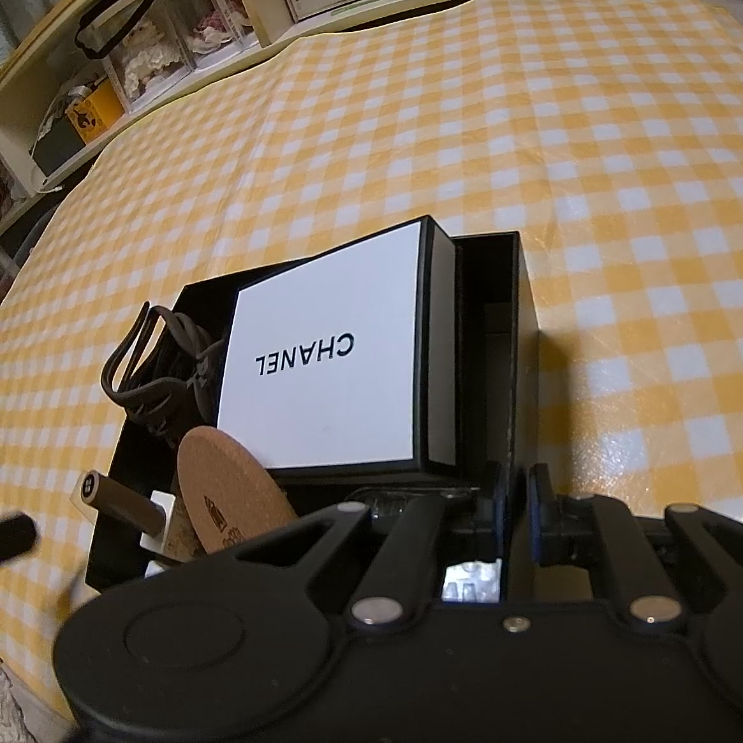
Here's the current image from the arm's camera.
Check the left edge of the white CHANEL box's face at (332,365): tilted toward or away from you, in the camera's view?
away
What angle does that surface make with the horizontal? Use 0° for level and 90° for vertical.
11°
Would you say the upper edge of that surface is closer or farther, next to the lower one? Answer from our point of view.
farther
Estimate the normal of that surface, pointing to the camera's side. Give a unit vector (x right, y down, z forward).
[-0.53, -0.30, -0.79]
